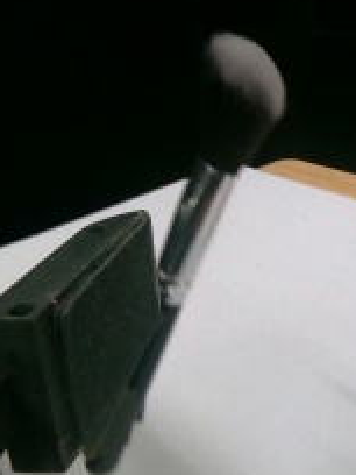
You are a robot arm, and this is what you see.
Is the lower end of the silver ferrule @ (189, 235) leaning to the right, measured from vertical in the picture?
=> No.
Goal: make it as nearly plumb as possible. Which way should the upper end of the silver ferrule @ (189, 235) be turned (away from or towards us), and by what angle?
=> Turn it towards us by 6°.
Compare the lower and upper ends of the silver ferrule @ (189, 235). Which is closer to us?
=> Upper.
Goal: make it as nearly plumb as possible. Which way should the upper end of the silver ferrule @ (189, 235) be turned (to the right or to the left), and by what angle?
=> Turn it left by 29°.
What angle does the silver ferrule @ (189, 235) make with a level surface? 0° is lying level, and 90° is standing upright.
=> 61°.
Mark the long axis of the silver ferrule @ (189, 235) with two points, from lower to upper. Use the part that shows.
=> (162, 305) and (216, 166)
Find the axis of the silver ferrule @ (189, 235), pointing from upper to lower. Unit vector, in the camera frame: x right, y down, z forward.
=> [-0.33, 0.89, 0.31]
